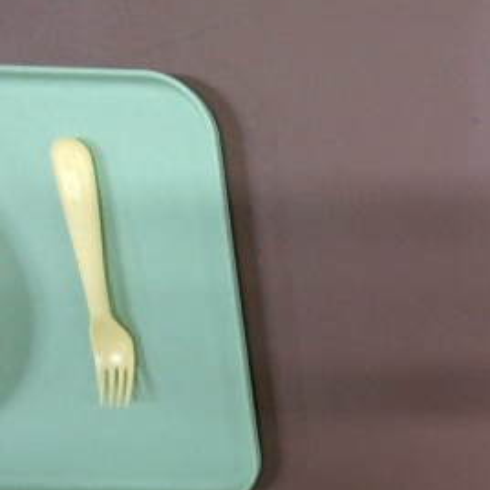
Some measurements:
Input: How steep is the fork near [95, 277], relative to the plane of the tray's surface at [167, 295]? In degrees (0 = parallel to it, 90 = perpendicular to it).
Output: 0°
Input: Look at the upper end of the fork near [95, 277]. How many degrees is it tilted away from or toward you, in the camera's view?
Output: toward by 8°
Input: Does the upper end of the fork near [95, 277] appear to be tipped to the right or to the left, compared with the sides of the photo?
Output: left
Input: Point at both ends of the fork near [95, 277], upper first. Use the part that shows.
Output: [65, 137] and [121, 405]
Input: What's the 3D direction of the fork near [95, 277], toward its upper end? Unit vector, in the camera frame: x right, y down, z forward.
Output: [-0.08, -0.99, -0.10]
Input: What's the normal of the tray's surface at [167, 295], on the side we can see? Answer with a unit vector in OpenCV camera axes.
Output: [-0.42, 0.13, -0.90]
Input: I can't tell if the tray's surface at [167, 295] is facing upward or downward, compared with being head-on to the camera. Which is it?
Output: down
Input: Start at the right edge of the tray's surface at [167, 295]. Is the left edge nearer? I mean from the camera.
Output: nope
